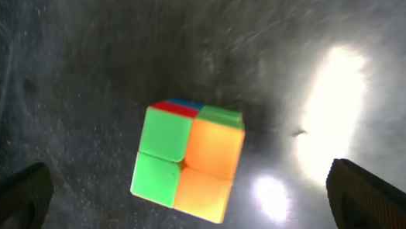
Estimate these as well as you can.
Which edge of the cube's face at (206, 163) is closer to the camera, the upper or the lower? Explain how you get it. Normal (right, down, forward): [-0.10, 0.16, -0.98]
Result: The upper edge
